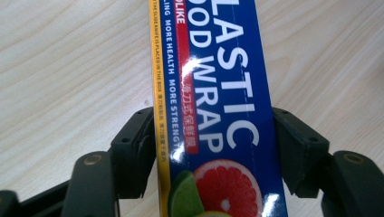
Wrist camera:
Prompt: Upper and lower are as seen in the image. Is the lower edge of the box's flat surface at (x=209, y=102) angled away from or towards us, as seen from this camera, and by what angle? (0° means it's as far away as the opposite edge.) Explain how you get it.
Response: Normal (right, down, forward): x=0.06, y=-0.23, z=-0.97
Result: 15 degrees towards

